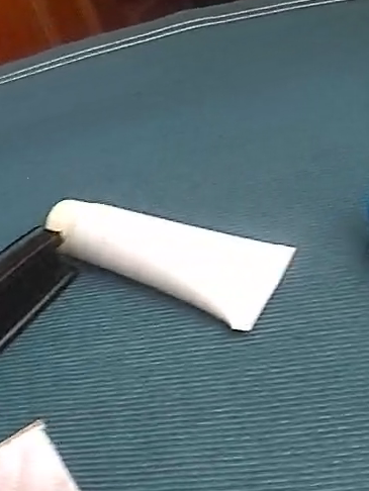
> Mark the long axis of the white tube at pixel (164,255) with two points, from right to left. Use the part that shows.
(280,298) and (47,216)
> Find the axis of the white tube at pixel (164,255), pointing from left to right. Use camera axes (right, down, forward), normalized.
x=0.85, y=0.28, z=-0.44
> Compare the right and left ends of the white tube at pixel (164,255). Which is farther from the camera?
the left end
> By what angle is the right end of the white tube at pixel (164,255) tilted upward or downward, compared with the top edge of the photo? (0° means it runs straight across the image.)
19 degrees downward
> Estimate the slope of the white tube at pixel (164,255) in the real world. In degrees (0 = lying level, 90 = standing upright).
9 degrees
